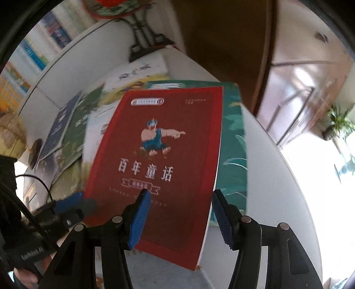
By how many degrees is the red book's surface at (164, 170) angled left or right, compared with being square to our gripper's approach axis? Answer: 13 degrees left
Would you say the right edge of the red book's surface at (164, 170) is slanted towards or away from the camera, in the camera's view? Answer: towards
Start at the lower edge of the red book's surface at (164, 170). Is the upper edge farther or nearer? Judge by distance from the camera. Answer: farther
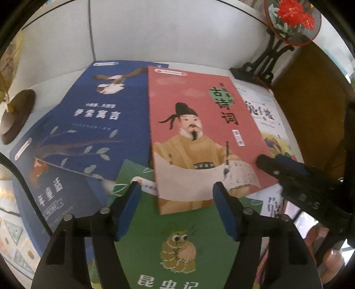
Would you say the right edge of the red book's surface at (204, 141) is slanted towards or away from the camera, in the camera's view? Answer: away
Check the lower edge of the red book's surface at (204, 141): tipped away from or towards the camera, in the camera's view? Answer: towards
